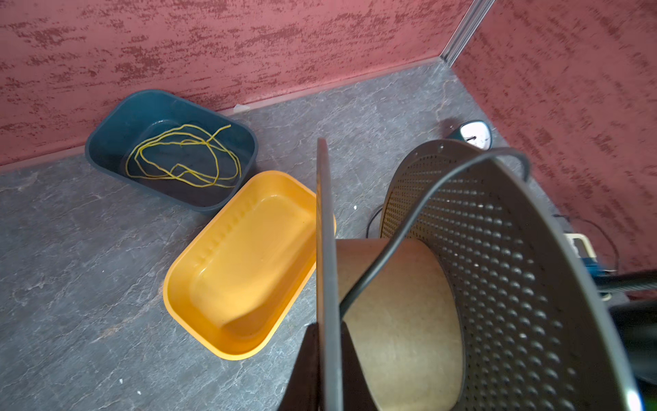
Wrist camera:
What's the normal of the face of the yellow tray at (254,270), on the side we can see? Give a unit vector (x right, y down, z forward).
[0.16, -0.37, -0.92]

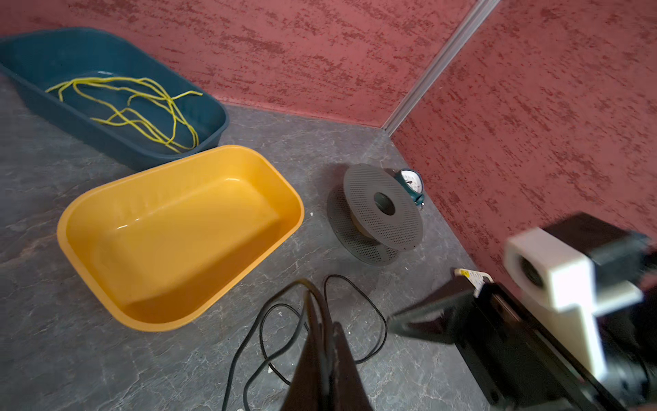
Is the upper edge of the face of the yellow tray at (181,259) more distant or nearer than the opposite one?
More distant.

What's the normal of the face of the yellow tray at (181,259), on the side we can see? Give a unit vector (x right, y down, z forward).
[0.48, -0.56, -0.68]

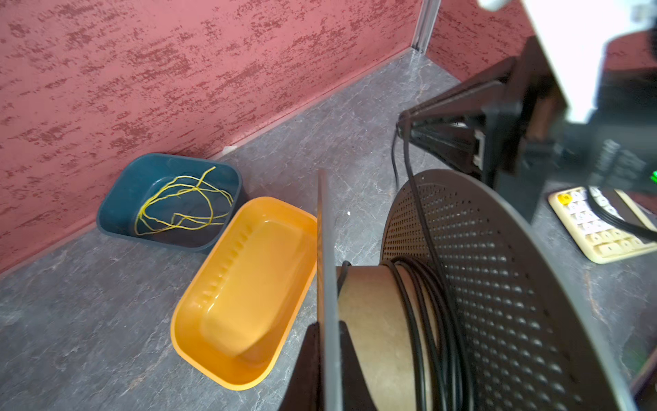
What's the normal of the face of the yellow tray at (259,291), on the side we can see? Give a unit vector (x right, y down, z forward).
[-0.03, -0.44, -0.90]

